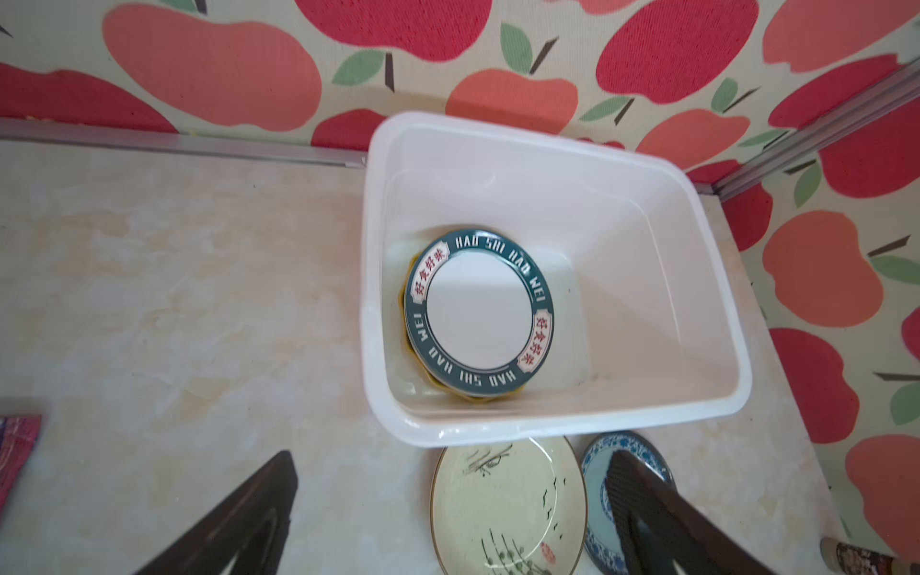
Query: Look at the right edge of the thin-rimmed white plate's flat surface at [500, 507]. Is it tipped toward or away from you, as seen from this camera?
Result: Away.
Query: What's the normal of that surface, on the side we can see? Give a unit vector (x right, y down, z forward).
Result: (0.28, -0.28, -0.92)
